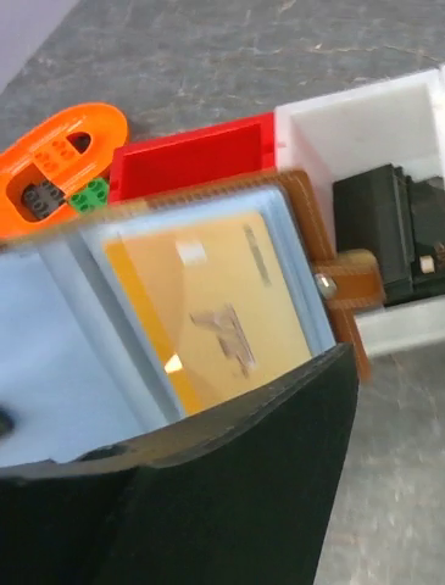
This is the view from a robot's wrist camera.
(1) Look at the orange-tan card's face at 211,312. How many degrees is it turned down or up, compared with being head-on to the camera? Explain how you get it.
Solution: Normal (right, down, forward): x=-0.14, y=0.36, z=-0.92
Result: down by 23 degrees
